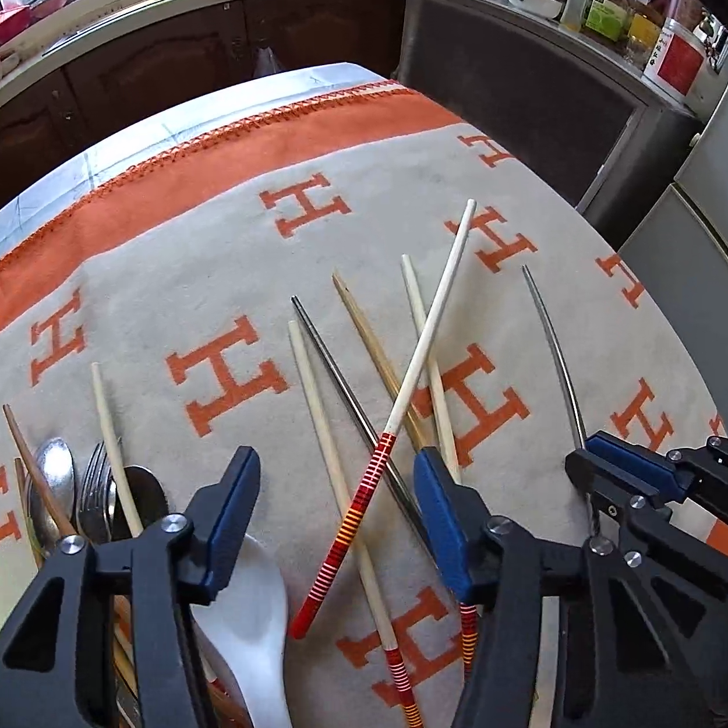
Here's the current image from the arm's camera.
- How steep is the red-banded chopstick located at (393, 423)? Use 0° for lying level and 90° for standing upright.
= 2 degrees
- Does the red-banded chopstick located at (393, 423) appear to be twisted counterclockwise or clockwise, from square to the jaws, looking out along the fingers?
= Clockwise
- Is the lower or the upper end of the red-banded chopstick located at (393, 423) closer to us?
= Lower
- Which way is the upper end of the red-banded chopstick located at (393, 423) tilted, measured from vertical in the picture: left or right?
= Right
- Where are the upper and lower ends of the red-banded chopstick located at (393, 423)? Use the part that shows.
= (471, 199) and (293, 637)
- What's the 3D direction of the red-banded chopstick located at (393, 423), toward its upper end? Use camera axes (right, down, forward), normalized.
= [0.38, -0.82, 0.42]
